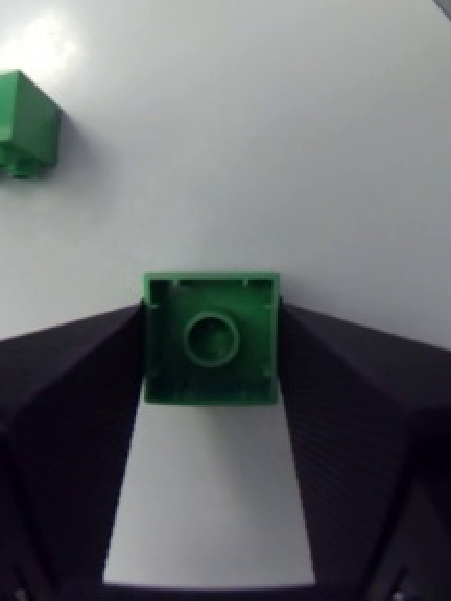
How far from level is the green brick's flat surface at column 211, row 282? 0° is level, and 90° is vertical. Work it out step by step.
Normal (right, down, forward): (-0.01, 0.13, -0.99)
Up: (-0.02, 0.07, -1.00)
Result: 3°

